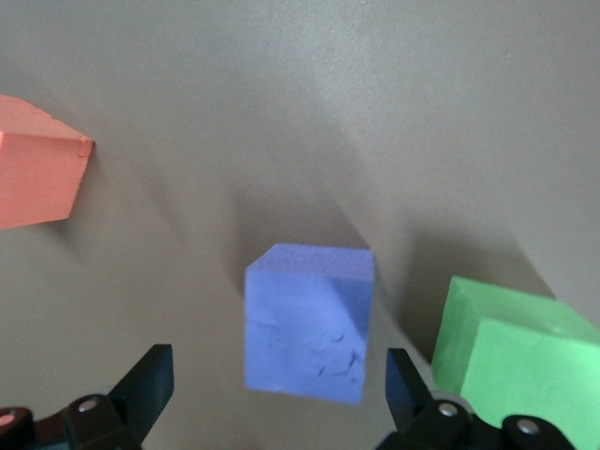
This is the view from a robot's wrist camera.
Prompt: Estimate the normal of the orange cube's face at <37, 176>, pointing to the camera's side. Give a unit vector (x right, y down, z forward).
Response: [0.88, 0.46, -0.09]

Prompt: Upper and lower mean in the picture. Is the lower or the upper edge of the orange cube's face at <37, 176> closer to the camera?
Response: Upper

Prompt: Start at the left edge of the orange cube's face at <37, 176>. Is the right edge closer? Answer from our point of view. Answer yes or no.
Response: No

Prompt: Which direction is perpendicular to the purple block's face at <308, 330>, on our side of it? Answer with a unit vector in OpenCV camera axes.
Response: [-0.17, 0.15, -0.97]

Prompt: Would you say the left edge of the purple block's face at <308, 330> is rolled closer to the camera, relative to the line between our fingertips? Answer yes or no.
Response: No

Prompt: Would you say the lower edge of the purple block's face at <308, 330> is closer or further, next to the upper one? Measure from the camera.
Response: Further

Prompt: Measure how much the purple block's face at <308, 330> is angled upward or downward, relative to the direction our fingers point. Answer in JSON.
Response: {"direction": "down", "degrees": 4}

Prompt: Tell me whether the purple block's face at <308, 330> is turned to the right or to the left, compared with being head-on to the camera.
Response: Left

